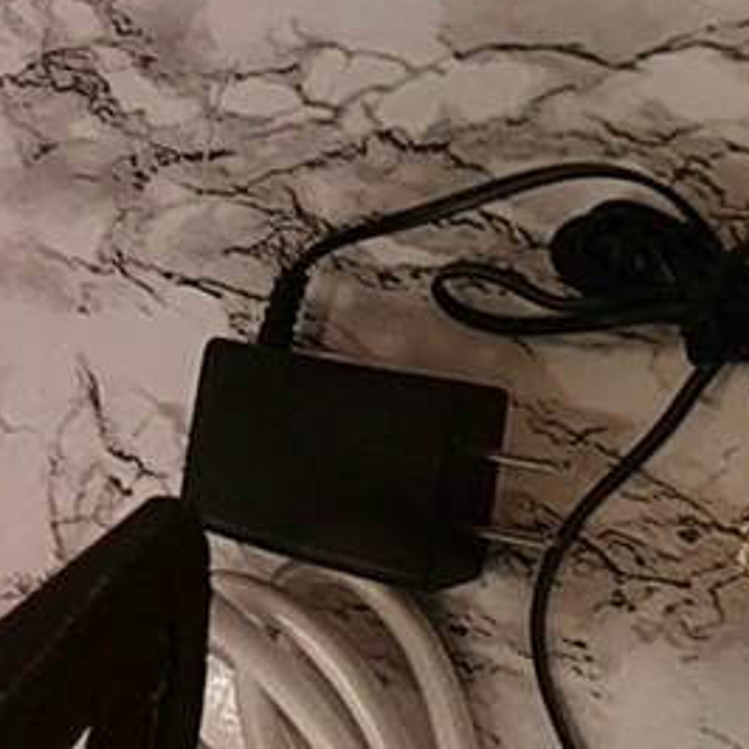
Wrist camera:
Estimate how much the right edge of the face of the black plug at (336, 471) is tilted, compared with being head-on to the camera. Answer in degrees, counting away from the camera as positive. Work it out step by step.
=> Normal (right, down, forward): [-0.44, -0.12, -0.89]
Result: -29
